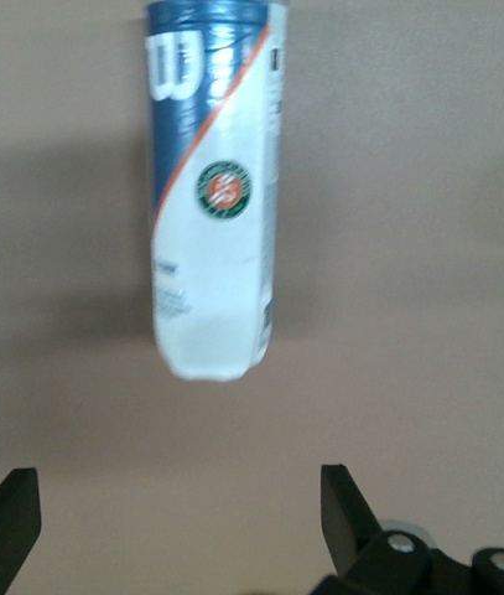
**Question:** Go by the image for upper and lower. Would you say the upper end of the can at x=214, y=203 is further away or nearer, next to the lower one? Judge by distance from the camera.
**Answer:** nearer

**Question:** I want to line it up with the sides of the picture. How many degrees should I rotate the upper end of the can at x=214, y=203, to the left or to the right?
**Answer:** 0°

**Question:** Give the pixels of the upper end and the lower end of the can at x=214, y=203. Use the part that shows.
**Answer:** x=214, y=0 and x=214, y=379

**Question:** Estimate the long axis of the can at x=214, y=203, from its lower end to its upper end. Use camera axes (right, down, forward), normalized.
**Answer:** [0.03, -0.94, -0.33]

